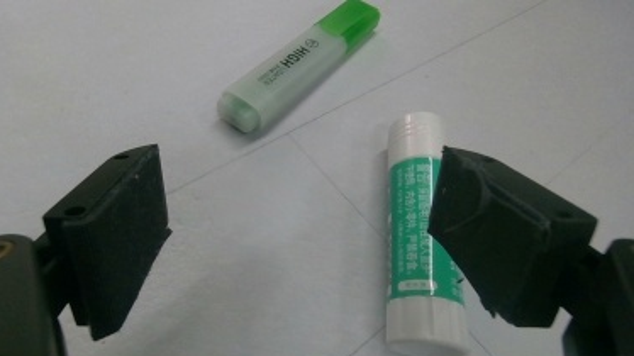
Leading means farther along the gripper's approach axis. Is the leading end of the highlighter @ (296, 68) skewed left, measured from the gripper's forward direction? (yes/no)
no

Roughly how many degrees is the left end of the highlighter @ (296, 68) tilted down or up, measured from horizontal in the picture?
down by 38 degrees

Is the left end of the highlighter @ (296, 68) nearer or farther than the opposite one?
nearer

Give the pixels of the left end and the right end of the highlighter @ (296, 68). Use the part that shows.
(225, 123) and (375, 6)

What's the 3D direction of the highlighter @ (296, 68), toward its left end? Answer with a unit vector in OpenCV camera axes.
[-0.56, 0.60, -0.56]

